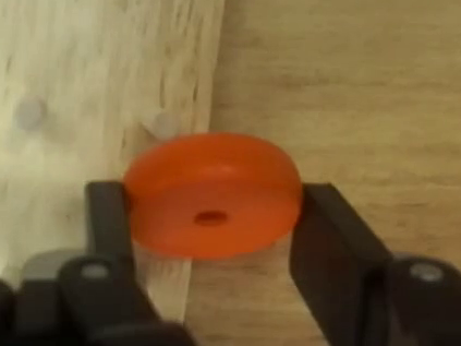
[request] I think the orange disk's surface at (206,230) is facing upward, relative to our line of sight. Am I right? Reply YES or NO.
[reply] NO
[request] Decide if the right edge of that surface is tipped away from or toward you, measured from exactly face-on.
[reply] away
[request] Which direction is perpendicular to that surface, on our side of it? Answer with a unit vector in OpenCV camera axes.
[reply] (0.14, 0.75, -0.65)
